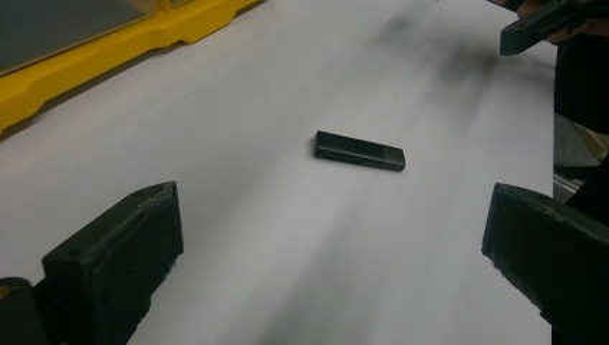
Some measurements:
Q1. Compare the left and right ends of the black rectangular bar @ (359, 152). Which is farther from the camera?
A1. Right.

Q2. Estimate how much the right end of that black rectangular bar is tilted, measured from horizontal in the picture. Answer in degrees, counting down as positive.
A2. 12

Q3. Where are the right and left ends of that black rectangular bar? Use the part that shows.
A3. (406, 162) and (314, 143)

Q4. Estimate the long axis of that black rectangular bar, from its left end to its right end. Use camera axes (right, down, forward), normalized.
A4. (0.97, 0.18, 0.16)

